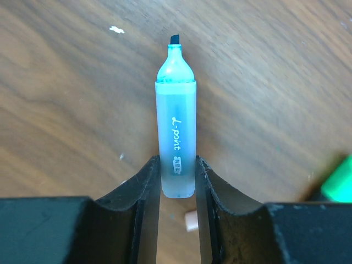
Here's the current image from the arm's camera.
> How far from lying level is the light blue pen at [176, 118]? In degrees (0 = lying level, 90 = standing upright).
4 degrees.
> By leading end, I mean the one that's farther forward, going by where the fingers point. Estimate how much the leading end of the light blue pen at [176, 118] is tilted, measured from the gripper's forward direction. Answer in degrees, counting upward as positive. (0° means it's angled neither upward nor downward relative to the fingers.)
62
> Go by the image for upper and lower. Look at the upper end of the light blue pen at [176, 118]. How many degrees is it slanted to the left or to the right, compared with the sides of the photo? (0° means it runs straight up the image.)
To the left by 2 degrees.
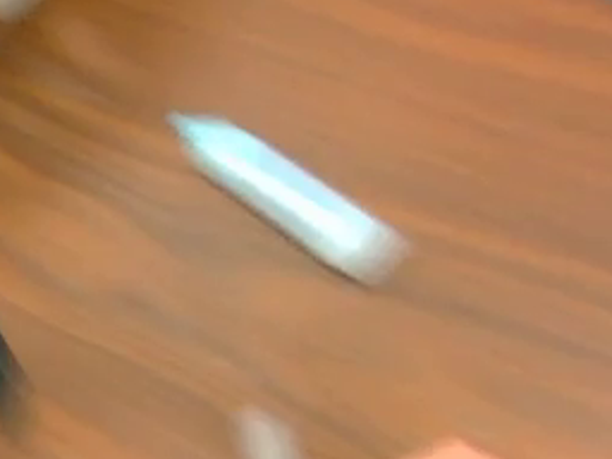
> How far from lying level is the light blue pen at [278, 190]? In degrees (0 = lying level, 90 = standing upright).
1 degree.
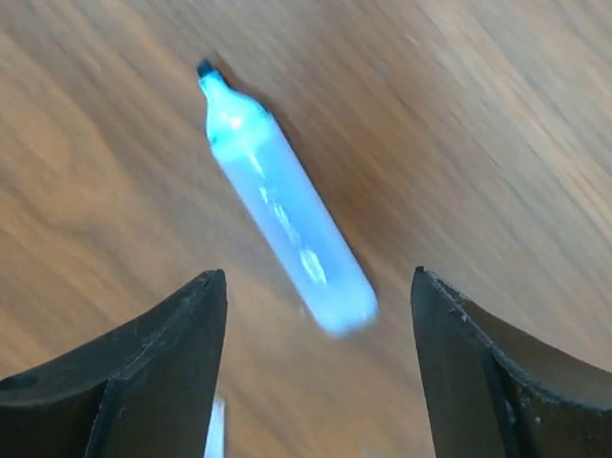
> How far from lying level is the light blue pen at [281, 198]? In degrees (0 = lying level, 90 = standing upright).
0 degrees.
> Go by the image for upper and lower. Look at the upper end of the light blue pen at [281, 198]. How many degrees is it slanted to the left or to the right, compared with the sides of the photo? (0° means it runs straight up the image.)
To the left by 30 degrees.
